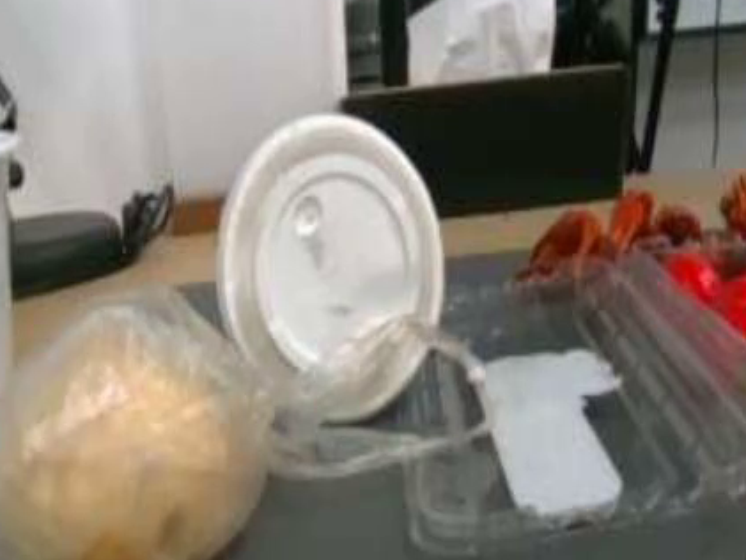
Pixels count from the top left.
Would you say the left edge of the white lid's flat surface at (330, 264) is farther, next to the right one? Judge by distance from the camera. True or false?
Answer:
false
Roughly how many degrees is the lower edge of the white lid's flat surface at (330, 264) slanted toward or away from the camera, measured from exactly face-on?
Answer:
toward the camera by 8°
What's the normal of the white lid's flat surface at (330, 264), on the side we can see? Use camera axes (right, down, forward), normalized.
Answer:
[0.23, -0.12, -0.97]
